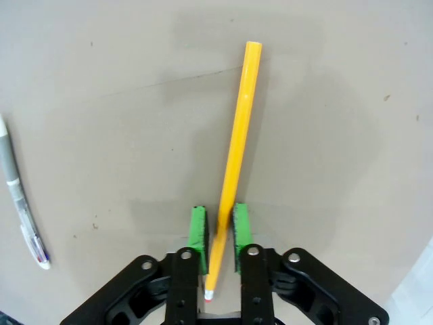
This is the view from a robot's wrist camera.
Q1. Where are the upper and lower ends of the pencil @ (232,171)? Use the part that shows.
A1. (254,42) and (207,301)

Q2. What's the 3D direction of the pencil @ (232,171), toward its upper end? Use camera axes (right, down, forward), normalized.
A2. x=0.14, y=-0.91, z=-0.38

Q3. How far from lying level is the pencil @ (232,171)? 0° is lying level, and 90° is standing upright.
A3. 1 degree

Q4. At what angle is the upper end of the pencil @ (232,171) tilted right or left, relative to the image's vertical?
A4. right by 10 degrees

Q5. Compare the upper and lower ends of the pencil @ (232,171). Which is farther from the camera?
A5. lower

